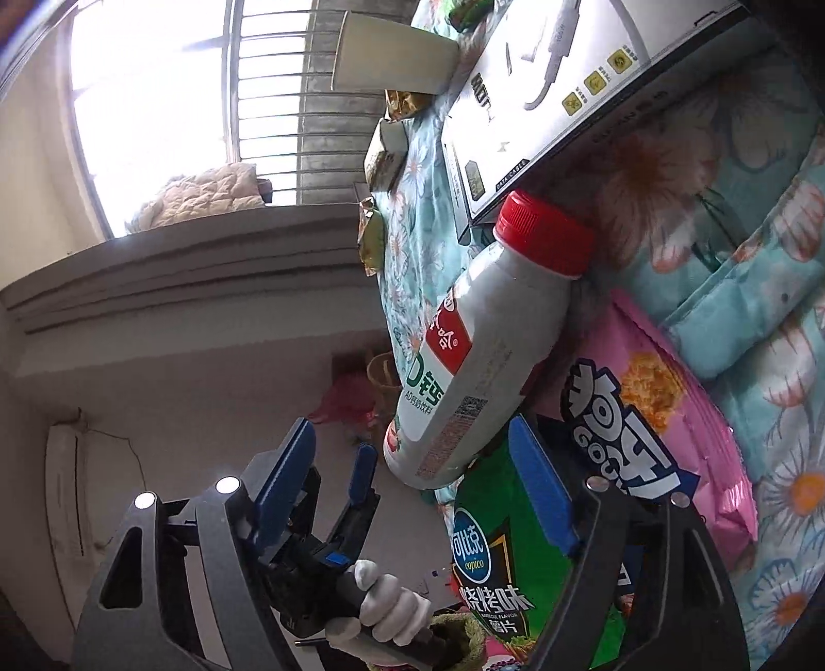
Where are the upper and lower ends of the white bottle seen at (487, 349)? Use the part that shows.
(556, 208) and (407, 484)
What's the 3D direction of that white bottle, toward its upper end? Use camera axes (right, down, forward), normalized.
[0.28, -0.77, -0.57]
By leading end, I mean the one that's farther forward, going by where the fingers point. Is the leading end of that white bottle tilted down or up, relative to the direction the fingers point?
down
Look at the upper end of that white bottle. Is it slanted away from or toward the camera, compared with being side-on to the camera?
toward the camera
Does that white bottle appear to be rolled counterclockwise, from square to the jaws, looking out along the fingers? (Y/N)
N
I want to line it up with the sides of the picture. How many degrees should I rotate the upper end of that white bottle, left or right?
turn it left by 29 degrees
